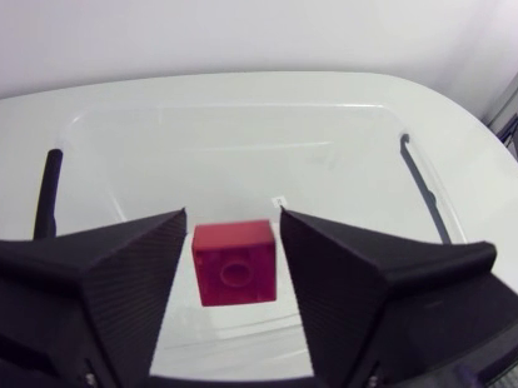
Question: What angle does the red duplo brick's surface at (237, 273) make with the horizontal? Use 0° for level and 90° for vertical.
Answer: 47 degrees

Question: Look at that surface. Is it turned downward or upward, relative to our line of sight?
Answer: Down

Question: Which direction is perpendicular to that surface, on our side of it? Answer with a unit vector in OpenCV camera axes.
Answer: x=0.12, y=0.31, z=-0.95

